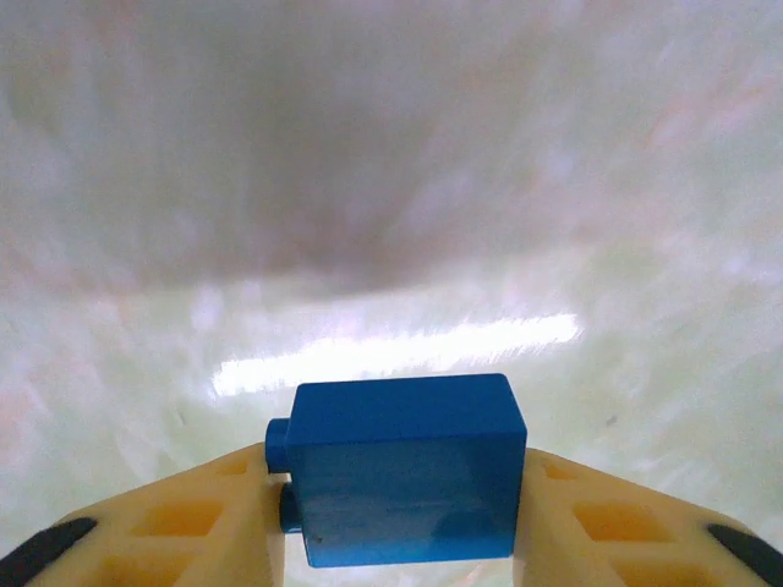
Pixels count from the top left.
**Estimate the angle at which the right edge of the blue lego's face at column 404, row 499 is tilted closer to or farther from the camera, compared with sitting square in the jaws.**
Farther from the camera by 2°

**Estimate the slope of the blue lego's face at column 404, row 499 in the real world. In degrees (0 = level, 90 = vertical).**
6°

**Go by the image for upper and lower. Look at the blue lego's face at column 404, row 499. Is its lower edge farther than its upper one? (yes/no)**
Yes

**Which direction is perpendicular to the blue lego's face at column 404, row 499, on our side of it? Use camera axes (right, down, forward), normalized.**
[0.01, 0.40, -0.92]

